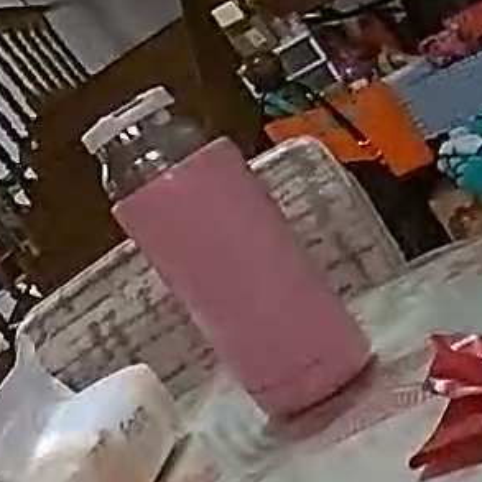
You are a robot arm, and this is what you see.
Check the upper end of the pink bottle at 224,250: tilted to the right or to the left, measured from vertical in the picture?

left

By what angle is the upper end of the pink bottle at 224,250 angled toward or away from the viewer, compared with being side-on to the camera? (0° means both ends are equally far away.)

toward by 3°

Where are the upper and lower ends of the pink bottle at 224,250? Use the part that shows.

123,105 and 322,400

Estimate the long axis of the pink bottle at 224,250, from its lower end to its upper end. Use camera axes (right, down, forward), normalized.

x=-0.53, y=-0.85, z=-0.04

